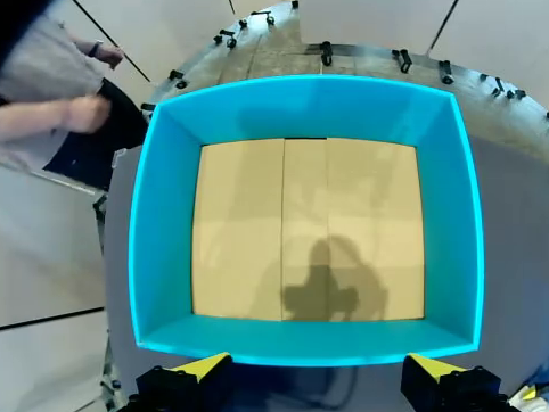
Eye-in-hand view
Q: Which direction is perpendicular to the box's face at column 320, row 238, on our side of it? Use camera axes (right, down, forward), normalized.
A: [-0.18, -0.24, -0.96]
